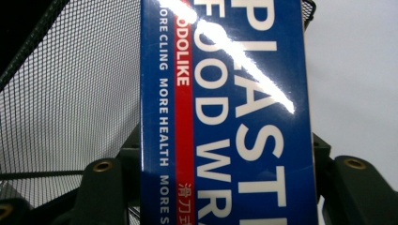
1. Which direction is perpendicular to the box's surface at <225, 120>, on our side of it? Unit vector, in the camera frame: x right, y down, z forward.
[0.02, -0.07, -1.00]
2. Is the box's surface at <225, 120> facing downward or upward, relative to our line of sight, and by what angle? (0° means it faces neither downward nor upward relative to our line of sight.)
2° up
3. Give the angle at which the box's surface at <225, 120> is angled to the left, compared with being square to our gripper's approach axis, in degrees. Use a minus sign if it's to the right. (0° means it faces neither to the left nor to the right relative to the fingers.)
-1
